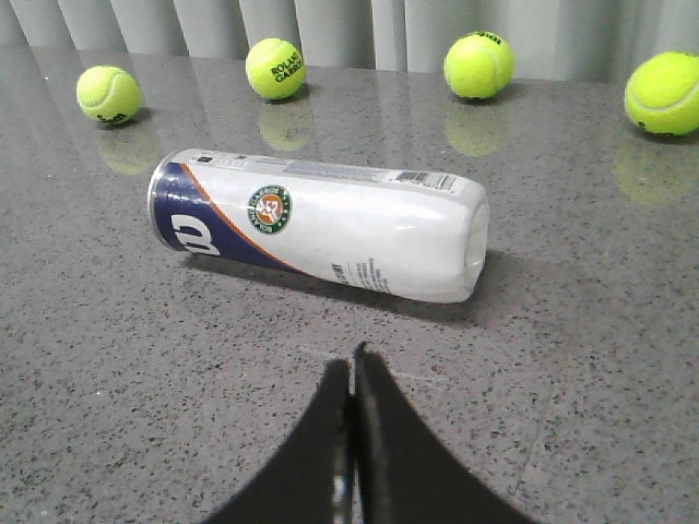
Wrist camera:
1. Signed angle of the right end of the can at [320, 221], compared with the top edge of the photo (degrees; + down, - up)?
11
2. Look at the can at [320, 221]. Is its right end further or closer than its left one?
Closer.
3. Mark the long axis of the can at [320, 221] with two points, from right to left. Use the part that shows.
[485, 253] and [149, 188]
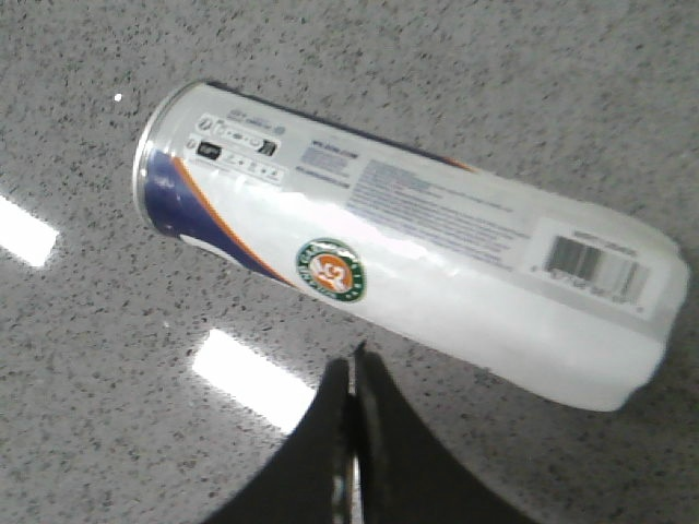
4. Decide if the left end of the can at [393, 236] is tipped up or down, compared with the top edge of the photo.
Up.
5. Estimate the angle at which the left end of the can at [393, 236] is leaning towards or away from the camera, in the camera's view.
Away by 10°.
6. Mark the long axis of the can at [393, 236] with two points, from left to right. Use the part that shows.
[142, 134] and [666, 347]
